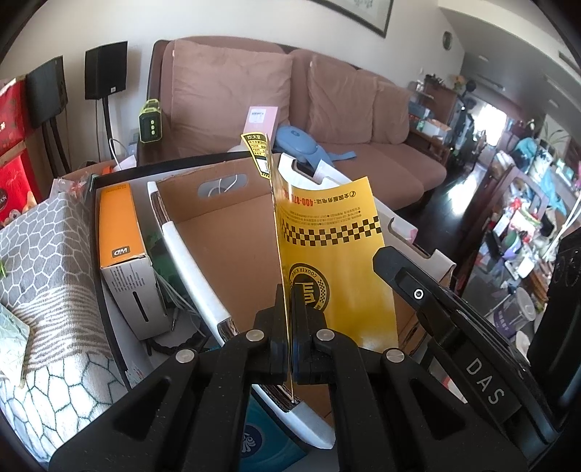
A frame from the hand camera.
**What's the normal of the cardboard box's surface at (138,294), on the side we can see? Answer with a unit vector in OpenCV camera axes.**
[0.61, 0.54, -0.58]

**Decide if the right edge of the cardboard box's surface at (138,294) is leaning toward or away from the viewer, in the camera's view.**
away from the viewer

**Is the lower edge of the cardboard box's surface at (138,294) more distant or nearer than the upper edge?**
more distant

